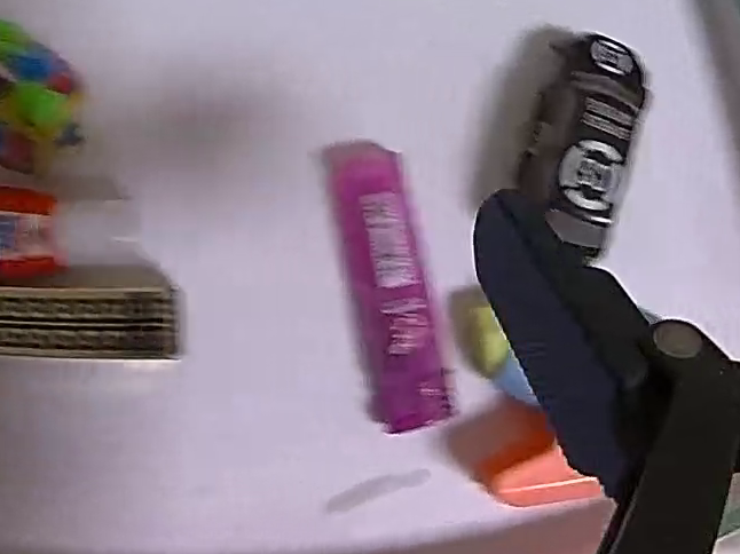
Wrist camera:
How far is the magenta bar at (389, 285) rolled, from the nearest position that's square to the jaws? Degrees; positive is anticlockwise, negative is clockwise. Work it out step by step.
Ends: upper (359, 138); lower (415, 430)
Axis, lower to upper (right, down, forward): (-0.20, -0.98, 0.01)
Fingers: (-0.18, -0.59, 0.78)
Result: 12

